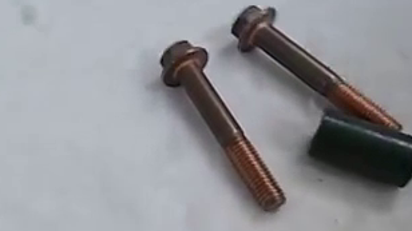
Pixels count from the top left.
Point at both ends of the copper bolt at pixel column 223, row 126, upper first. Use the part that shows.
column 170, row 46 and column 277, row 208
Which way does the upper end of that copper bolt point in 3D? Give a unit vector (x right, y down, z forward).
x=-0.48, y=-0.76, z=0.44
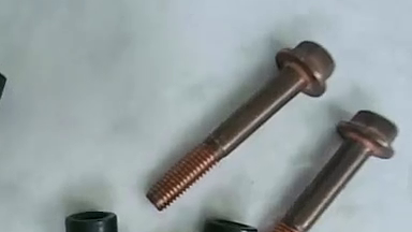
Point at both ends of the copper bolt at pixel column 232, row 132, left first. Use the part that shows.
column 152, row 204 and column 325, row 49
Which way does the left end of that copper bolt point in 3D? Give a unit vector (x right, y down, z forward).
x=-0.72, y=0.66, z=-0.21
